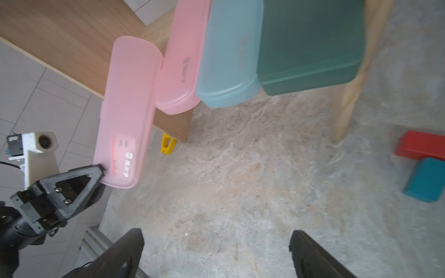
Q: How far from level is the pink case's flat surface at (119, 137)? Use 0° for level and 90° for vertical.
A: 39°.
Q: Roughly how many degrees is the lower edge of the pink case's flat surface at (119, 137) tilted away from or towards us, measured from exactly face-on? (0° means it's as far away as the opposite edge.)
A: Away by 5°.
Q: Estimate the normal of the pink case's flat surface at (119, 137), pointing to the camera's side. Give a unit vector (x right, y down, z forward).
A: (-0.02, 0.08, -1.00)
